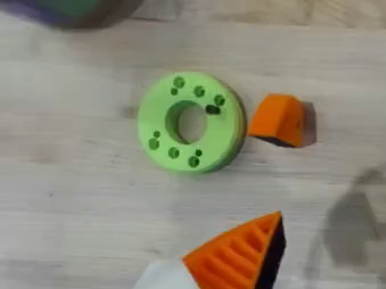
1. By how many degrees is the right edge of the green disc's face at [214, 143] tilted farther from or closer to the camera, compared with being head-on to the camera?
23° closer
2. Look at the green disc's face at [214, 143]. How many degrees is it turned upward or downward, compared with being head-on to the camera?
6° up
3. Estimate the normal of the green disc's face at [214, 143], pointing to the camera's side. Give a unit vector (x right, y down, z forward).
(-0.43, -0.09, -0.90)
